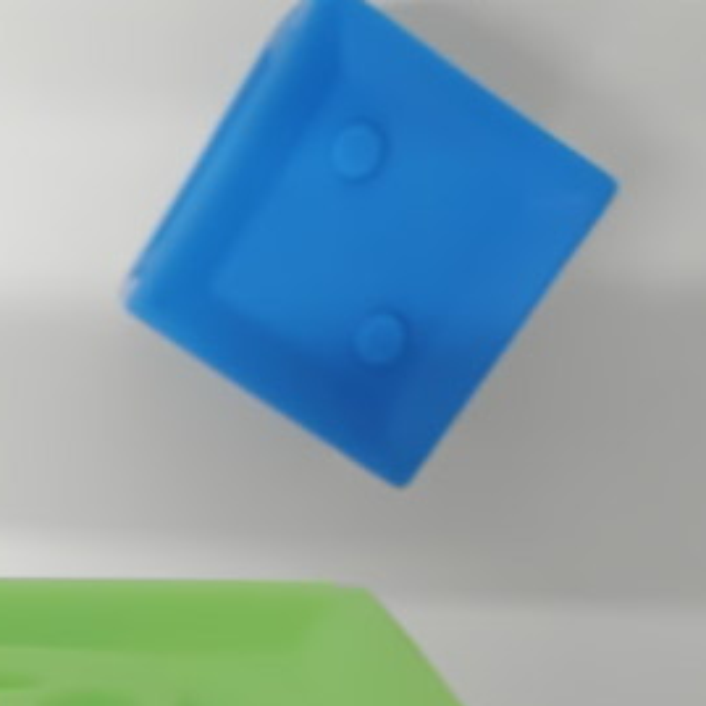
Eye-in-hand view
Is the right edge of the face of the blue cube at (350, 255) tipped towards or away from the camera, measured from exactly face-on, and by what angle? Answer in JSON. {"direction": "away", "degrees": 9}
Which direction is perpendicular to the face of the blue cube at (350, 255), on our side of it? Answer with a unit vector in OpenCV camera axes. [0.15, 0.06, -0.99]
